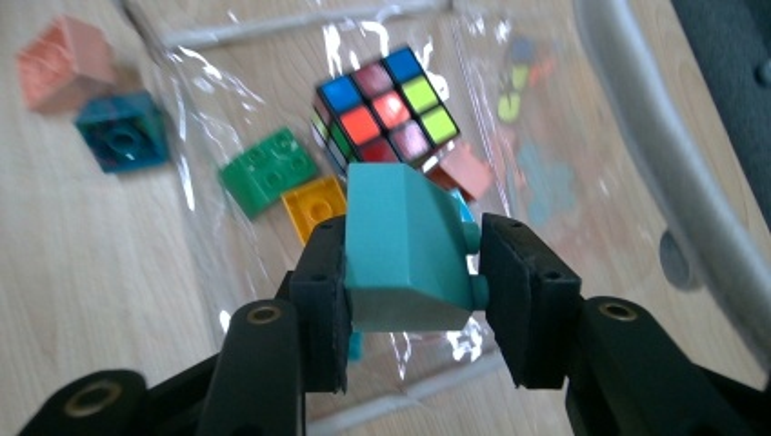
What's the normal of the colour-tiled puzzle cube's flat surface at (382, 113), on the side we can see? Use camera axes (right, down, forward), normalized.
(0.23, -0.12, -0.97)
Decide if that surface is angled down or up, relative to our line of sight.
Up
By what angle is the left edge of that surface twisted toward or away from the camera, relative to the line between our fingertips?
Toward the camera by 13 degrees
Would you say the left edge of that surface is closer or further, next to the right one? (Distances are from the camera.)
Closer
